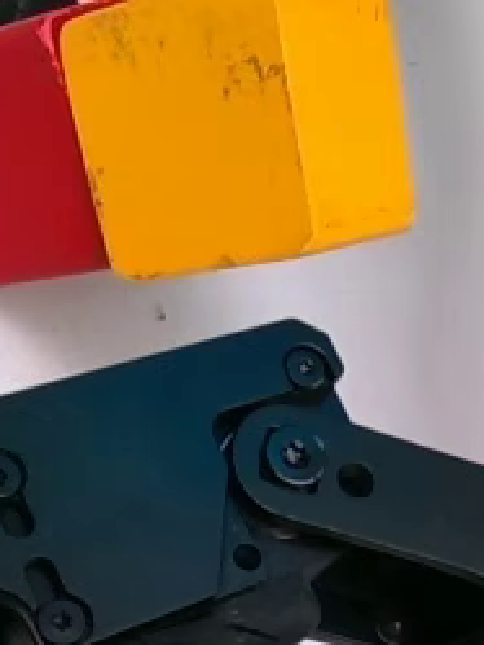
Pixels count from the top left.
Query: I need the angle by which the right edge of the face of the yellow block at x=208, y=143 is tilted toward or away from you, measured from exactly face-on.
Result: 35° toward me.
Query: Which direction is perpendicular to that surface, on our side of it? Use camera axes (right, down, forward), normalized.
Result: (-0.55, 0.28, -0.79)
